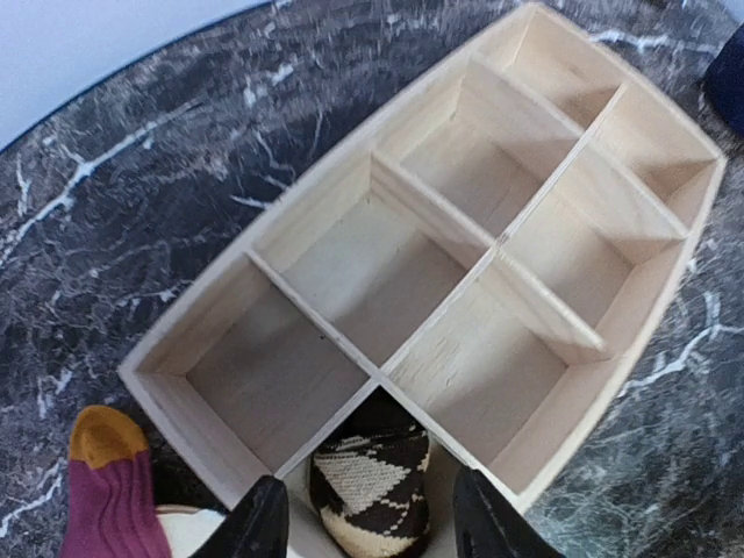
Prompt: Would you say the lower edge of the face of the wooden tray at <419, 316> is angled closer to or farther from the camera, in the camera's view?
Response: closer

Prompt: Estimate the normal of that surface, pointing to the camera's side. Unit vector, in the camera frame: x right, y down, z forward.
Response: x=-0.01, y=-0.24, z=-0.97

